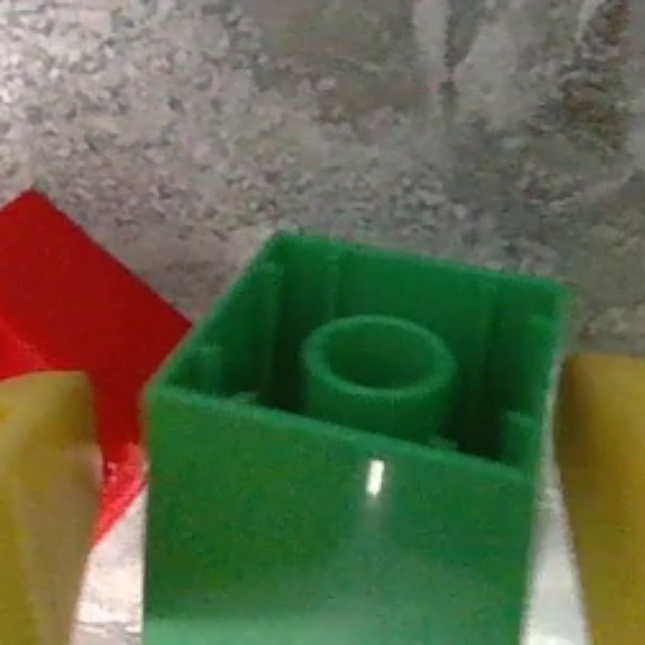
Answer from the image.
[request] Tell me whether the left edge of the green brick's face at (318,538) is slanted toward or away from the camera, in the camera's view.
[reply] Away.
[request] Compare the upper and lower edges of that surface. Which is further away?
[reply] Lower.
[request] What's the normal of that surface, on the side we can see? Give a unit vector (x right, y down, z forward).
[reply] x=-0.23, y=0.50, z=-0.83
